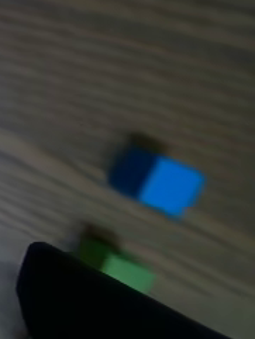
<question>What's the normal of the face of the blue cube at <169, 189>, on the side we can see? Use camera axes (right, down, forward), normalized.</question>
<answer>[0.48, 0.17, -0.86]</answer>
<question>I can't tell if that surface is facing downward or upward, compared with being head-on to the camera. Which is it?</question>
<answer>downward</answer>
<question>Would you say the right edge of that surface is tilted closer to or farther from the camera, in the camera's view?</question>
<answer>farther from the camera</answer>
